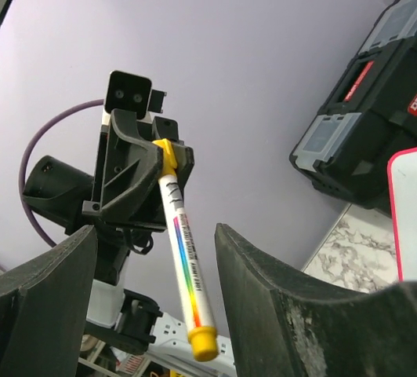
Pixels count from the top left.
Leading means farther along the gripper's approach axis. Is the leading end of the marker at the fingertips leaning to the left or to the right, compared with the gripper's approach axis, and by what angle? to the left by 7 degrees
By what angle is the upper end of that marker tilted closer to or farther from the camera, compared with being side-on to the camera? farther from the camera by 49 degrees
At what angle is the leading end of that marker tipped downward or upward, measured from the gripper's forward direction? downward by 13 degrees
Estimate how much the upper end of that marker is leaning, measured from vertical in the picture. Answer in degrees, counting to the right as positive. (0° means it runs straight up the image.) -12
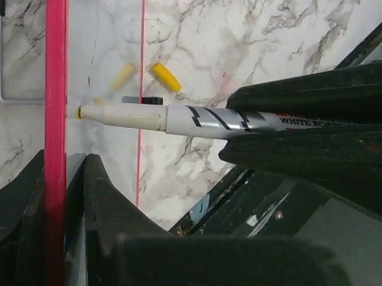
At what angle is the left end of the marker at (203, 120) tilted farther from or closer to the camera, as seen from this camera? farther from the camera by 3 degrees
